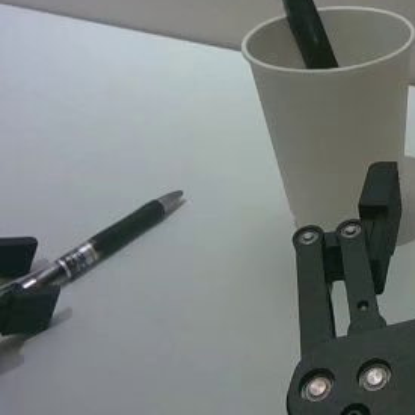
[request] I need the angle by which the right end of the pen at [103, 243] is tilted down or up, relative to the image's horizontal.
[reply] 32° up
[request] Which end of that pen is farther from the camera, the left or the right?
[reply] right
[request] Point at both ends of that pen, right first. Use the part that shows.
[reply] [183, 194] and [7, 303]
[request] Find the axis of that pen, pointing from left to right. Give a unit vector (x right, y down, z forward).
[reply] [0.72, -0.49, 0.49]
